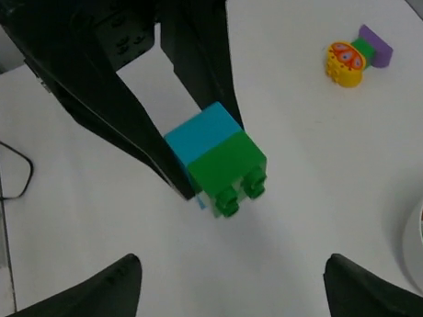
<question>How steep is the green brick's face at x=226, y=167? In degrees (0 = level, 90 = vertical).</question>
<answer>9 deg</answer>
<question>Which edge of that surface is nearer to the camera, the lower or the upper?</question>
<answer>lower</answer>
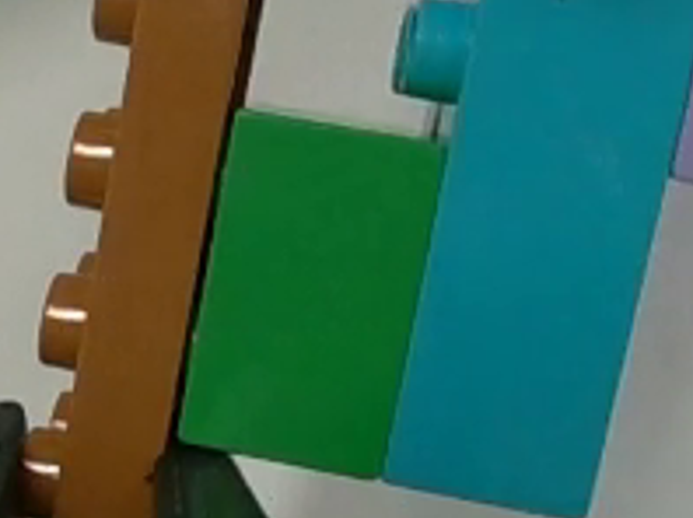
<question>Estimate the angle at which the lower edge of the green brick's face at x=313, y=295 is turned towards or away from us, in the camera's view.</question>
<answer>away by 8 deg</answer>
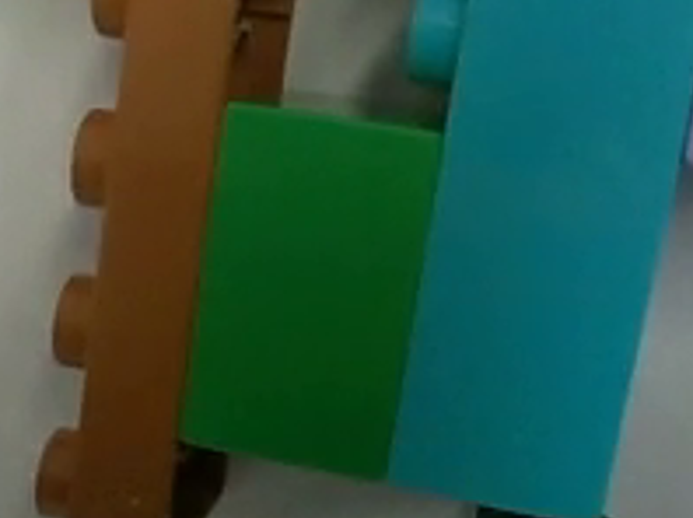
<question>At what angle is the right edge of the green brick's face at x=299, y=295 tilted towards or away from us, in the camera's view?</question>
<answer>towards by 11 deg</answer>
